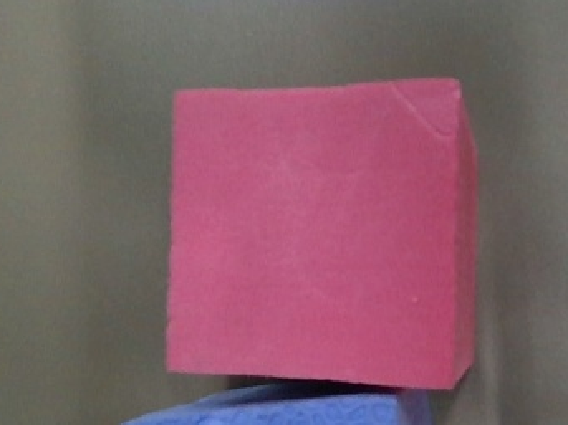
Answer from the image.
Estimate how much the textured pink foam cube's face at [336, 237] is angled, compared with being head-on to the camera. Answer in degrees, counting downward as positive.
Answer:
-6
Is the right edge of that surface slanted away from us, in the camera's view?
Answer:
No
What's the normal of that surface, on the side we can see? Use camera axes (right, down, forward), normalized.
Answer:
x=-0.37, y=-0.14, z=-0.92
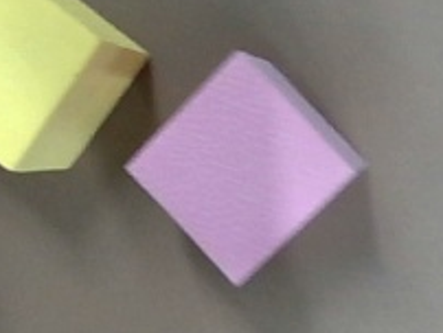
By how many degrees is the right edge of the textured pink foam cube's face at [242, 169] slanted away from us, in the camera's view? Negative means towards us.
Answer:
-12
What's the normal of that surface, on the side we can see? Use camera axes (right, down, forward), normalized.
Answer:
x=-0.22, y=0.03, z=-0.97
